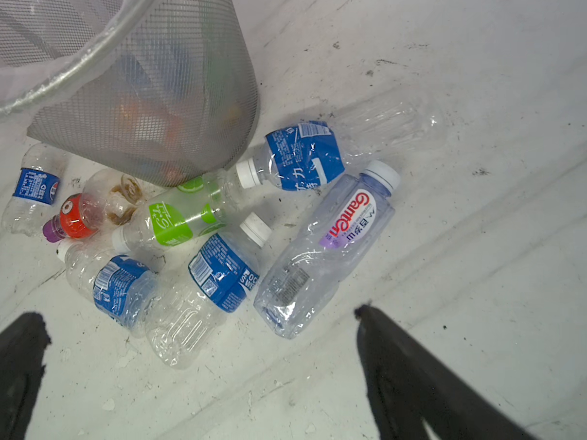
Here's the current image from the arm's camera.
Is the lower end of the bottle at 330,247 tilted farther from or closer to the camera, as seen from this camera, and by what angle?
0 degrees
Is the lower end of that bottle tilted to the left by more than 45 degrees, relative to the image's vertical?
nope
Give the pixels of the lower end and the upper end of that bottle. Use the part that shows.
271,328 and 388,166
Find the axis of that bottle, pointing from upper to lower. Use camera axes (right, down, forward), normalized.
[-0.61, 0.79, 0.00]
